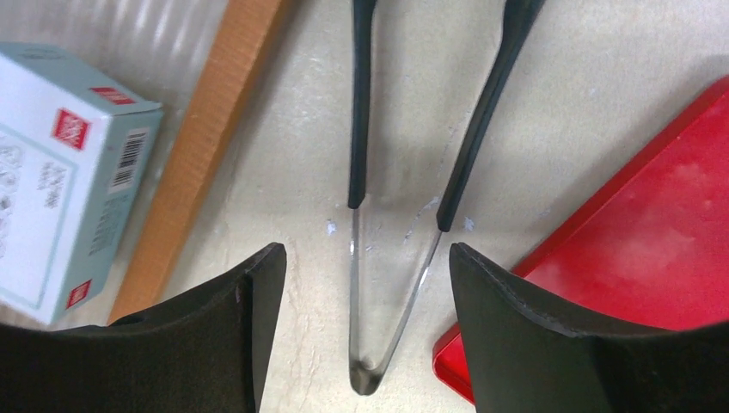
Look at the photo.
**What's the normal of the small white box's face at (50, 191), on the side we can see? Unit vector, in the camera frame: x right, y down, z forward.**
x=-0.09, y=0.31, z=-0.95

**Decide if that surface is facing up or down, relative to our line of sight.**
Down.

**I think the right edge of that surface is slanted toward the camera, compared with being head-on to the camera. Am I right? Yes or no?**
Yes.

